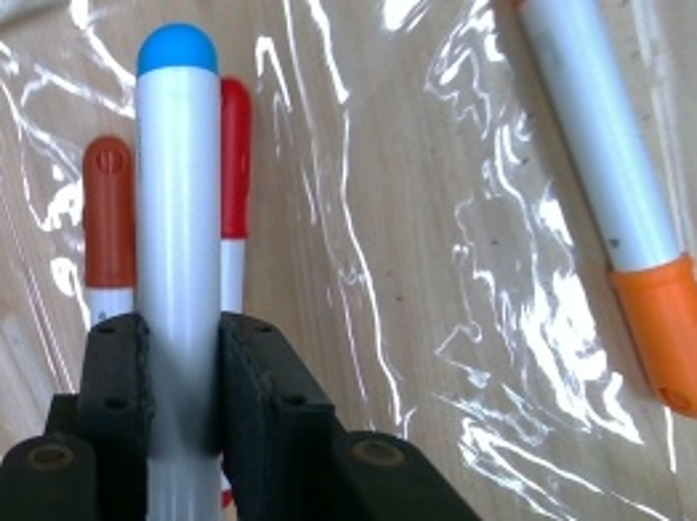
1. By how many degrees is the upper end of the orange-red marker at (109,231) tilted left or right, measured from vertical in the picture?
2° left.
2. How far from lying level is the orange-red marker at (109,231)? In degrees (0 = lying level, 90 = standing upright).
4°.
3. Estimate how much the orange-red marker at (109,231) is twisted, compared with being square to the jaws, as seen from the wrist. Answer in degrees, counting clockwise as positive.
-3
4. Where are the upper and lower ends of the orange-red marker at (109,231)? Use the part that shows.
(105,137) and (113,322)
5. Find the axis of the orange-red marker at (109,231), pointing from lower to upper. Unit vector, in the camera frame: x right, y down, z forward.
x=-0.02, y=-1.00, z=-0.01
